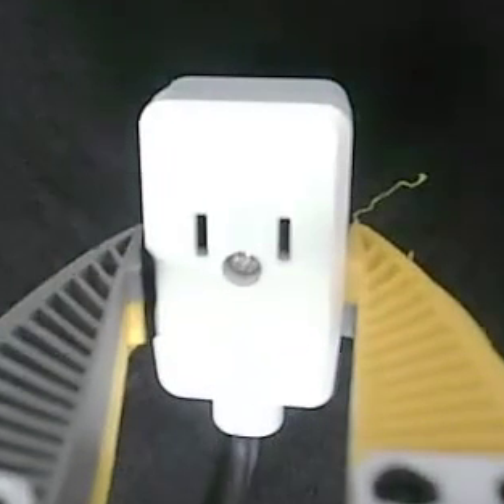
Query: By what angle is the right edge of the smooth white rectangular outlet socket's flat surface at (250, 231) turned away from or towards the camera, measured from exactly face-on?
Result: 8° towards
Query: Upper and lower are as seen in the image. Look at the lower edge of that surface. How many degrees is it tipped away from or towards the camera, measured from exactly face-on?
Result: 22° away
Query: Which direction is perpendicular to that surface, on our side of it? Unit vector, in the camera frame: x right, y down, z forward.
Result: [-0.13, 0.39, -0.91]
